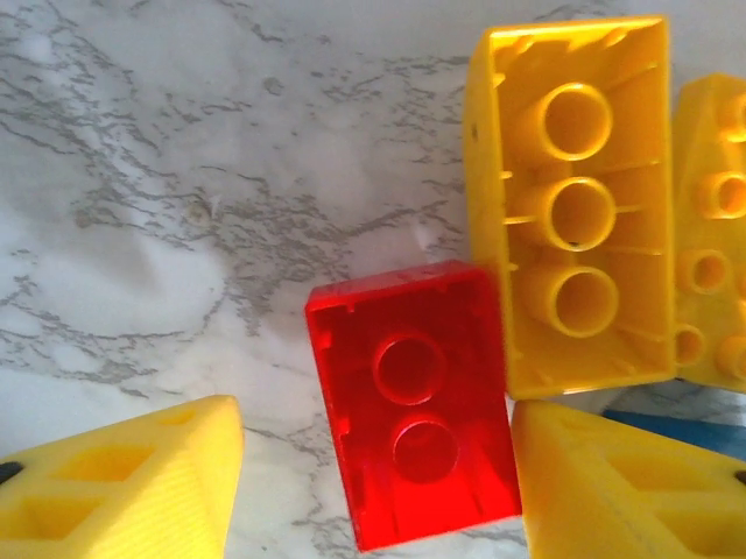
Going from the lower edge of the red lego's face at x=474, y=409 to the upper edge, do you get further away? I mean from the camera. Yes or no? No
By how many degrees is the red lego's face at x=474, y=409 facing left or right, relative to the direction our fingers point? 4 degrees right
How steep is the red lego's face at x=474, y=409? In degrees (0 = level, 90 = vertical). 1 degree
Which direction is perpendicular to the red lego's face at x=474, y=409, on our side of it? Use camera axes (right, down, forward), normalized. (0.05, 0.12, -0.99)
